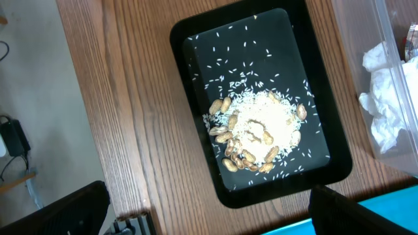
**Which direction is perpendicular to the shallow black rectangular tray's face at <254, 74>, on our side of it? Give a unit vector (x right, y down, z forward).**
x=-0.07, y=0.03, z=-1.00

